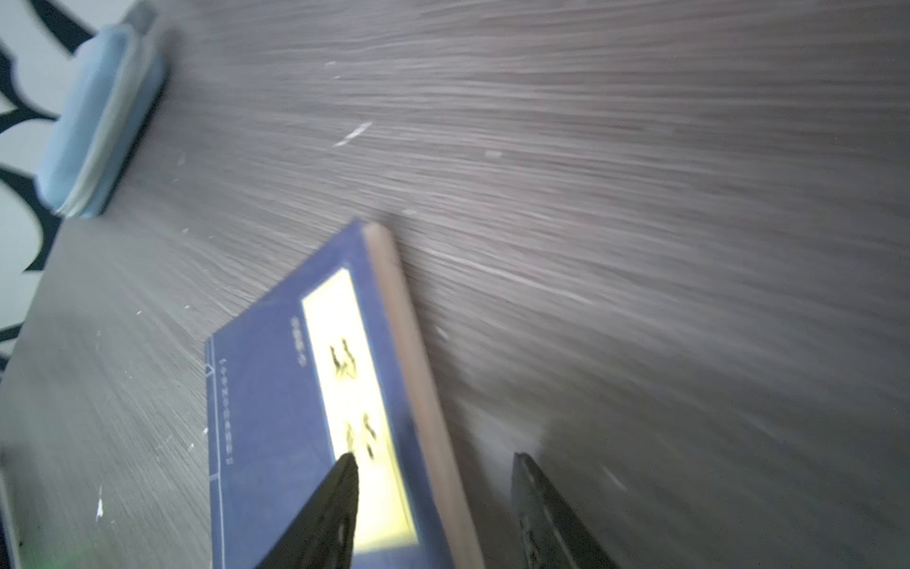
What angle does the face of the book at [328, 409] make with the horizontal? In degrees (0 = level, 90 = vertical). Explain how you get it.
Normal (right, down, forward): [-0.42, -0.17, -0.89]
Up: [-0.40, -0.20, -0.90]
Result: 2 degrees.

